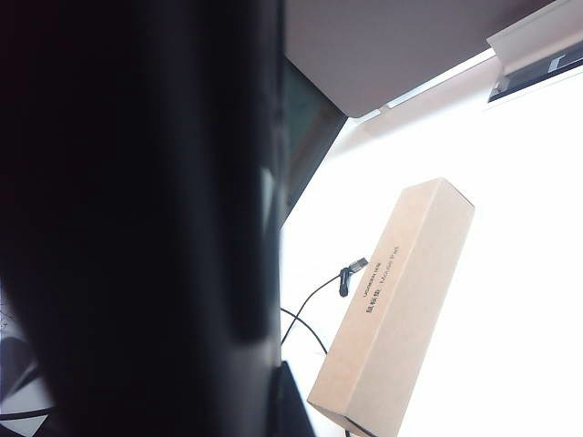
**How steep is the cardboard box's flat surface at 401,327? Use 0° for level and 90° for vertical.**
88°.

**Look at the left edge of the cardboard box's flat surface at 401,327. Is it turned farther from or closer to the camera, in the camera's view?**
Closer to the camera.

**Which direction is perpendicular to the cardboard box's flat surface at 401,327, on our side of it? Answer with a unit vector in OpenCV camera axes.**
(0.47, -0.18, -0.87)

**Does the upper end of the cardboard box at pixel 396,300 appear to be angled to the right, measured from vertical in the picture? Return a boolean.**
True

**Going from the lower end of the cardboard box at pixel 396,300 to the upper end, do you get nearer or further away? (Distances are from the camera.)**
Further away.

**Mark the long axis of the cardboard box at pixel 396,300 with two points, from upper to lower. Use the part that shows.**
438,177 and 352,432

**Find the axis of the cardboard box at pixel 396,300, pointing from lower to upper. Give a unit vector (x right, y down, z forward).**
(0.41, -0.81, 0.42)

